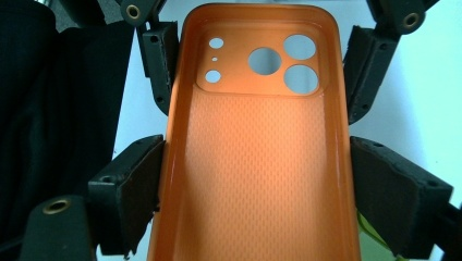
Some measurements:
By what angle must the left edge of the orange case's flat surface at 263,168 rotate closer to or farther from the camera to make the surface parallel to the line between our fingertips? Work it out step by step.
Normal (right, down, forward): [-0.04, -0.28, -0.96]
Line between the fingertips: [1.00, 0.01, 0.01]
Result: Turn it closer to the camera by 3 degrees
